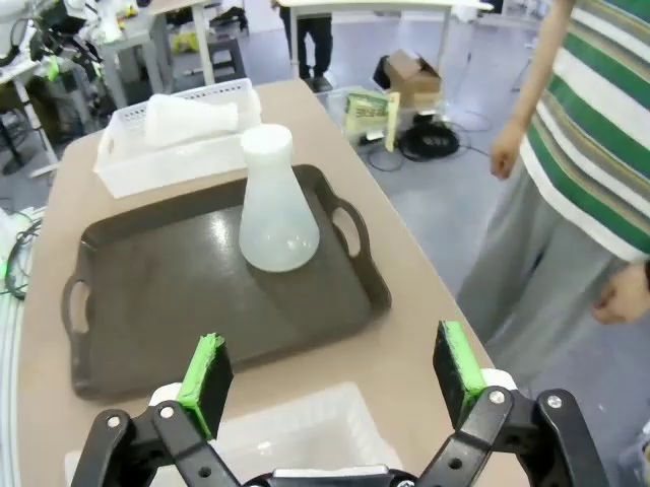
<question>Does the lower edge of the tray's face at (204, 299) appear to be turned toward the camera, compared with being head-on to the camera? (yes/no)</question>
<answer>Yes</answer>
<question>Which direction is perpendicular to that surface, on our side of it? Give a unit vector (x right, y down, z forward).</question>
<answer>(-0.02, -0.64, -0.77)</answer>
